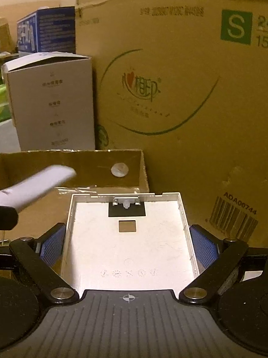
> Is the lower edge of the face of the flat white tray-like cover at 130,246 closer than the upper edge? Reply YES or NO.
YES
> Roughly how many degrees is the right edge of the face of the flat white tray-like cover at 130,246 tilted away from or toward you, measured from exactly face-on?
1 deg away from me
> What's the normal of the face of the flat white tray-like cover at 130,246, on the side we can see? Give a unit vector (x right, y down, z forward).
x=0.02, y=-0.71, z=-0.70
